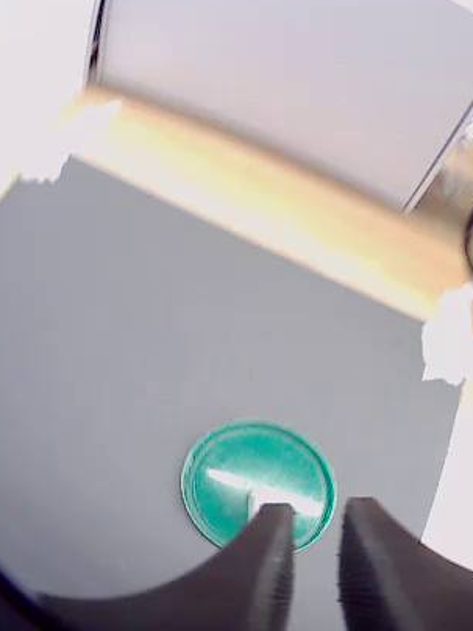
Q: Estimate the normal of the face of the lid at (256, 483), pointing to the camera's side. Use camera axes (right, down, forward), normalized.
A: [0.11, -0.47, -0.88]
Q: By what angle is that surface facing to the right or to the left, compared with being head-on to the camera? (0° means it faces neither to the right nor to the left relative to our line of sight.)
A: 8° right
